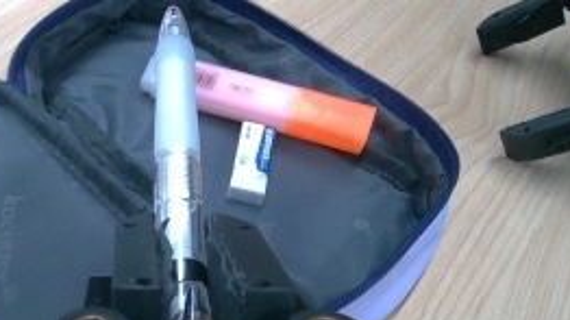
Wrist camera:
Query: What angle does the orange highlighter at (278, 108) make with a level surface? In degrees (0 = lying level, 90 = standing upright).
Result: 3 deg
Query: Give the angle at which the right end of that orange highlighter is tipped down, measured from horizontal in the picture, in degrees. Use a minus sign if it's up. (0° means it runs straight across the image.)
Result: 15
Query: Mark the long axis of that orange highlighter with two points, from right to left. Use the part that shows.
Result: (370, 132) and (190, 85)
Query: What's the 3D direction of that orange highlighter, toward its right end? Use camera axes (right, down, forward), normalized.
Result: x=0.96, y=0.30, z=0.01
